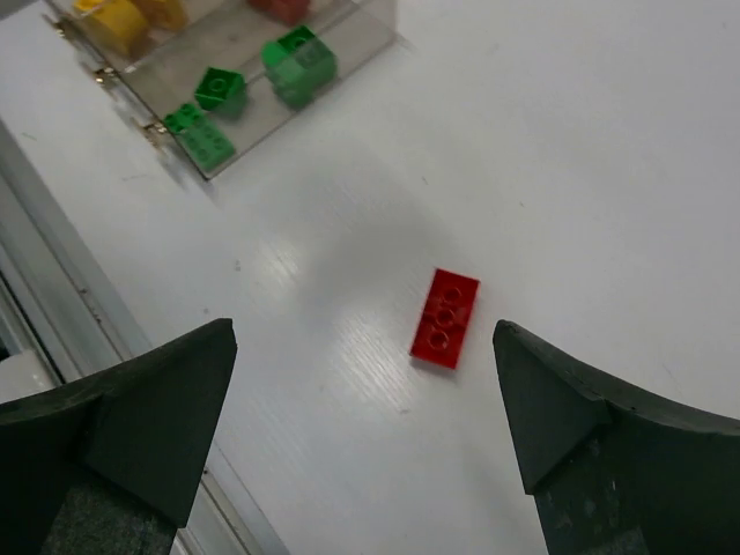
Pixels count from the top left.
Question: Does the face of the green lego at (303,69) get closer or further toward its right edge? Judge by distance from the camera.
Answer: Further

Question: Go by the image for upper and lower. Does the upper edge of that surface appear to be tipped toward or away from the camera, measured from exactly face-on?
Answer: Toward the camera

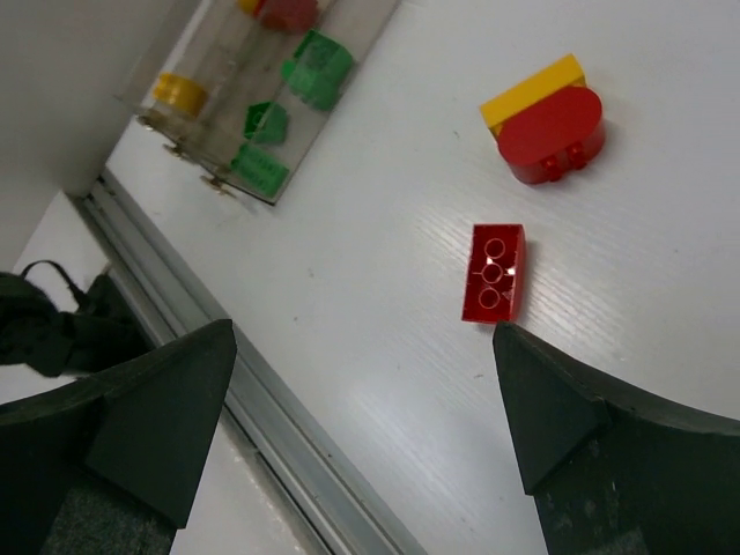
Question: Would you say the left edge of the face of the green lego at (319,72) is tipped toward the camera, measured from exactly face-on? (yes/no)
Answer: Yes

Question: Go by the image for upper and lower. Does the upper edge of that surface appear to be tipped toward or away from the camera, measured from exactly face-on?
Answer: Toward the camera

